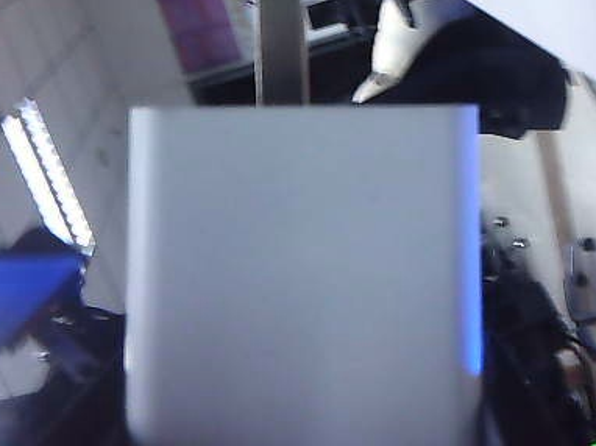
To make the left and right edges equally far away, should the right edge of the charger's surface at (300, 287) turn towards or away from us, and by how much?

Turn it away from us by 5 deg

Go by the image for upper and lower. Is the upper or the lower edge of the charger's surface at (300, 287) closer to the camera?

The upper edge

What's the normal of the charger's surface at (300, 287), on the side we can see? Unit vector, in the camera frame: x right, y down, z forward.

(-0.09, 0.18, -0.98)

